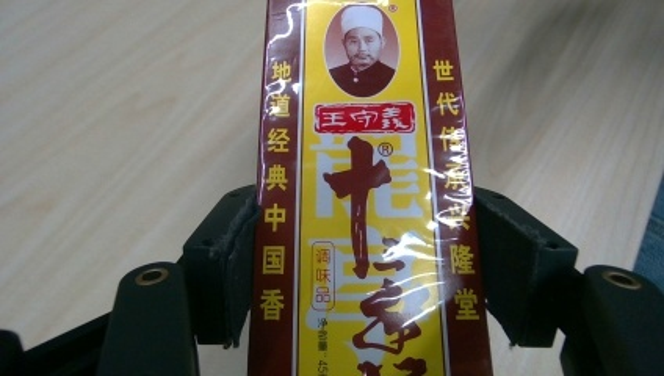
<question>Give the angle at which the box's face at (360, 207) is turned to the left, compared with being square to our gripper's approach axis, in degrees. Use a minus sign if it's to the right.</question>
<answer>0</answer>
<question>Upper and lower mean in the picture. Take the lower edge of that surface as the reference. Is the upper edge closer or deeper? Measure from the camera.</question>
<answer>Deeper.</answer>
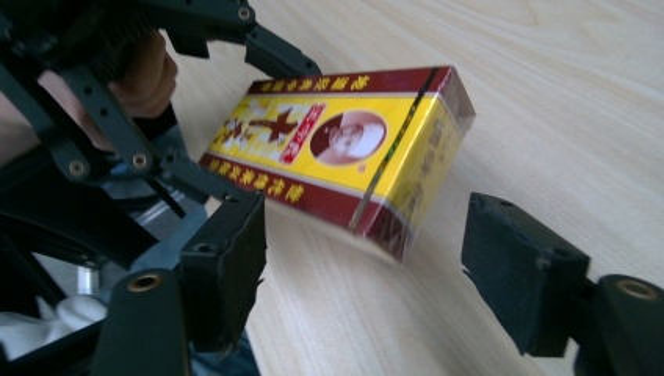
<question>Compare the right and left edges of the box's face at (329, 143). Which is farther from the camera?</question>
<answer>The left edge.</answer>
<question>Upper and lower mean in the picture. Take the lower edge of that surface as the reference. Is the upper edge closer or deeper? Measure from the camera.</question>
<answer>Deeper.</answer>
